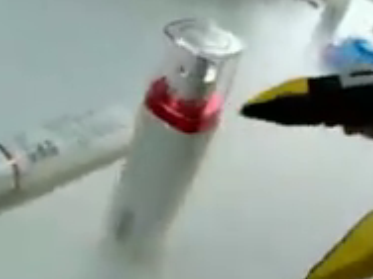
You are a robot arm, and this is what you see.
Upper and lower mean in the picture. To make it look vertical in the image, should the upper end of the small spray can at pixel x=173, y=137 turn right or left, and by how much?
Turn it 21° left.
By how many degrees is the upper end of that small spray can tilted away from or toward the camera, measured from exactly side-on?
32° toward the camera.
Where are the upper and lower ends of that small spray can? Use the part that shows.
x=214, y=23 and x=126, y=249
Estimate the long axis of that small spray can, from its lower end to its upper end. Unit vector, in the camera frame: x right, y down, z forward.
[0.33, -0.81, -0.49]
